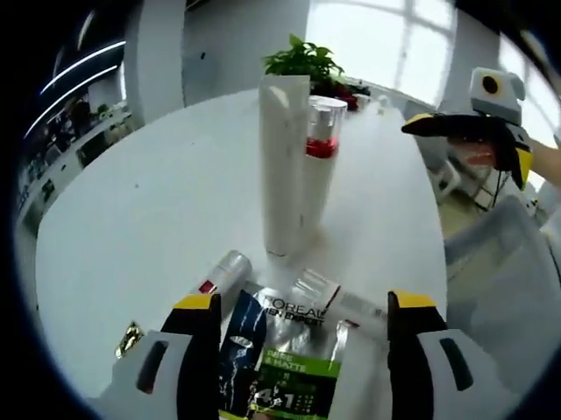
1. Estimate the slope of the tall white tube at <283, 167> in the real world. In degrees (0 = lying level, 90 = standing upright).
88 degrees
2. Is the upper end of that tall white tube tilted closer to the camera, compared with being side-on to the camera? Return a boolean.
True
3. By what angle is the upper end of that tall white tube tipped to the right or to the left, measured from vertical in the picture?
To the right by 1 degree
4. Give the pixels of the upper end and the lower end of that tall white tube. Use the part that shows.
<285, 75> and <283, 260>
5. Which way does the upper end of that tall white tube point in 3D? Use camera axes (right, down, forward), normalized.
(-0.01, -0.71, -0.70)
